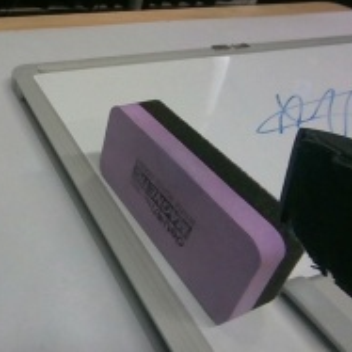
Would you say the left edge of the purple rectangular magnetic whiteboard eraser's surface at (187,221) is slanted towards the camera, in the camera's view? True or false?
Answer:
False
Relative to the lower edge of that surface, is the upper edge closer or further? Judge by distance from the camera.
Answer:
Closer
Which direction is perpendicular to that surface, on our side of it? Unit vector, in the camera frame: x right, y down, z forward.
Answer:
[-0.77, 0.18, -0.62]
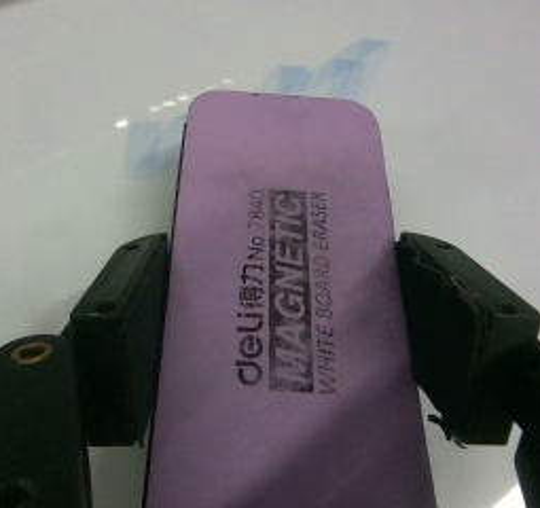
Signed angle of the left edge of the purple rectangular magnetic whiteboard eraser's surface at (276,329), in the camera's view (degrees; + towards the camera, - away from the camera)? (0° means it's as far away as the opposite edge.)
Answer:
9
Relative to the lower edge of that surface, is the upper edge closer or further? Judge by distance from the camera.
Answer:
Further
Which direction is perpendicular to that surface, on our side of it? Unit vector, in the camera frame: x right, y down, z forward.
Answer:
[0.13, -0.46, -0.88]
